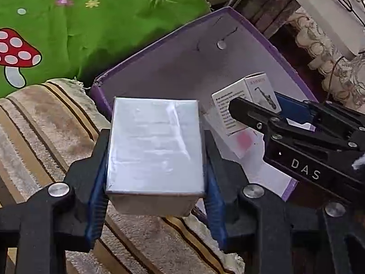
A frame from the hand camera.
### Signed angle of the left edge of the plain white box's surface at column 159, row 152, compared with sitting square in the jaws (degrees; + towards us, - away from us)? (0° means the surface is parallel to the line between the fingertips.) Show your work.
Normal (right, down, forward): (0.11, -0.33, -0.94)
Line between the fingertips: (0.99, -0.01, 0.12)
Result: 0

